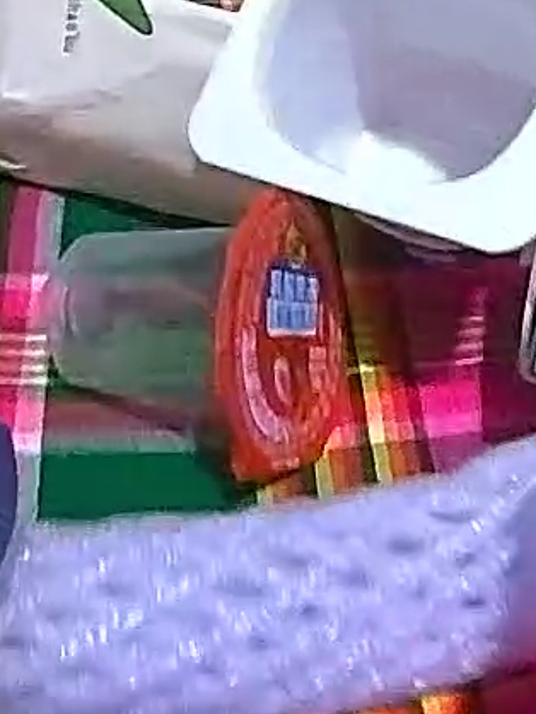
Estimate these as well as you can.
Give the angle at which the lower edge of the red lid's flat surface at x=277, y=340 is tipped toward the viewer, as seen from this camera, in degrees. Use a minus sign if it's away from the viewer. -6
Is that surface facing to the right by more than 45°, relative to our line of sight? Yes.
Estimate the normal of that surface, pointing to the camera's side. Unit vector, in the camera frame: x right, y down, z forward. [0.90, 0.05, -0.43]
